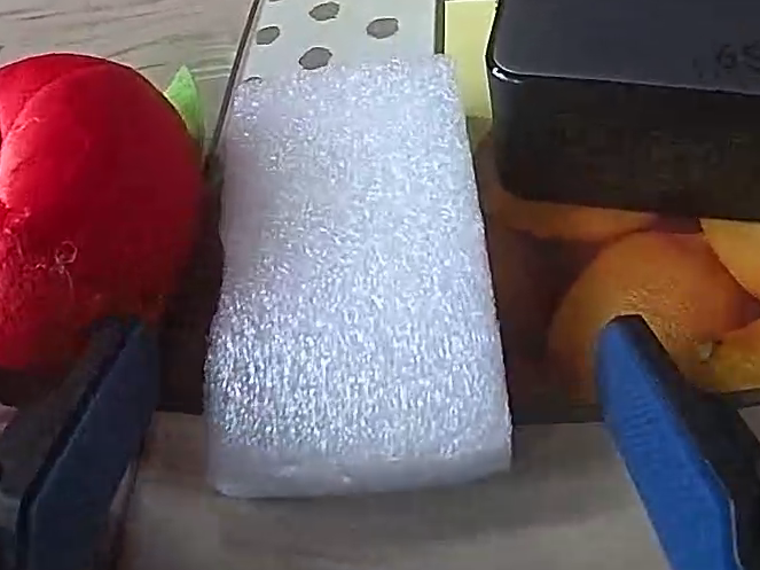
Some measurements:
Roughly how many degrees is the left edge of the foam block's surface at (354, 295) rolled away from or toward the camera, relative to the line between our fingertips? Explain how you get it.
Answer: Normal (right, down, forward): [-0.14, -0.47, -0.87]
Line between the fingertips: [1.00, 0.00, 0.01]
Result: Away by 9°.
